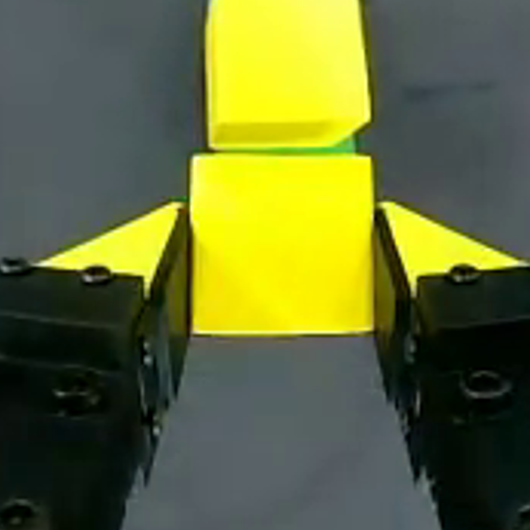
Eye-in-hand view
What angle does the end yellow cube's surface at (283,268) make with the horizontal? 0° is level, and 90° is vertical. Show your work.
Normal (right, down, forward): (0.04, 0.11, -0.99)
Up: (0.13, -0.01, -0.99)
Result: 9 degrees.
